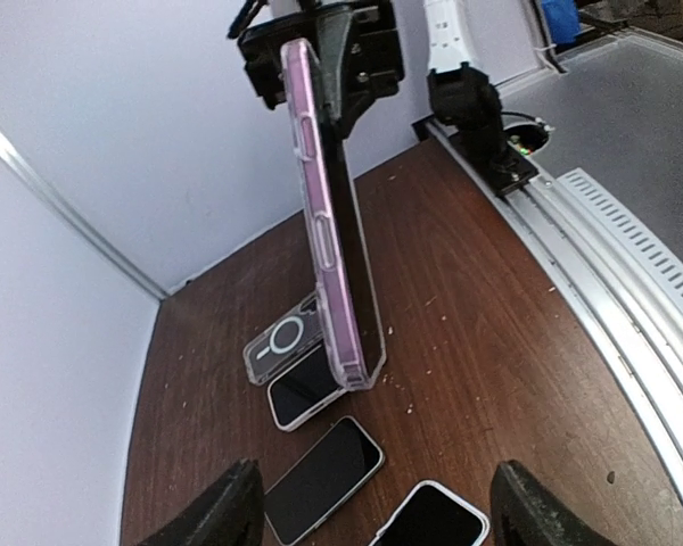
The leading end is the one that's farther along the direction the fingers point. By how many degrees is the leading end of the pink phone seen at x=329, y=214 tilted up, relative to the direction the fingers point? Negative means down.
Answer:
67
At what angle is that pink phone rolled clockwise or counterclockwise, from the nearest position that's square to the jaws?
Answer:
Counterclockwise by 13°.
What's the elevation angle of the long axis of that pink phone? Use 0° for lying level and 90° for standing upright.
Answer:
43°.
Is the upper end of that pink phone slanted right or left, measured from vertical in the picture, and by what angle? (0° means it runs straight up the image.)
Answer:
Left by 11°.
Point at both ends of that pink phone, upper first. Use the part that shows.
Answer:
x=297, y=39 and x=365, y=389
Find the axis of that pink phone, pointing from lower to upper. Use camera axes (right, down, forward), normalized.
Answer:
[-0.20, -0.98, 0.02]
